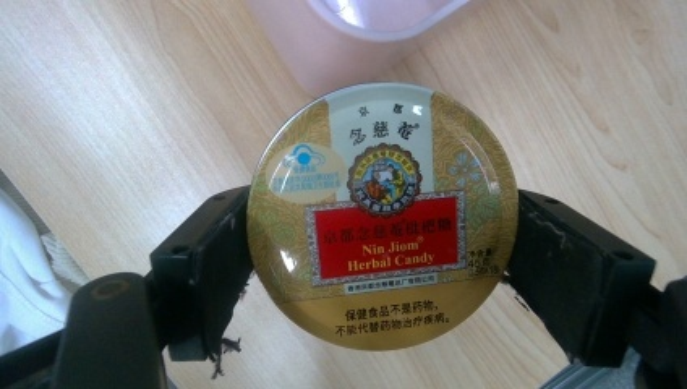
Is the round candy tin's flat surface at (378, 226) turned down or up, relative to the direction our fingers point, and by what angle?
7° up
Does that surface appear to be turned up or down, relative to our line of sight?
down
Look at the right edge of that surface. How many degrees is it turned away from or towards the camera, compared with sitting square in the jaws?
3° away from the camera
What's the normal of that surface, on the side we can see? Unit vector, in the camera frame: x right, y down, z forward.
(0.06, 0.17, -0.98)
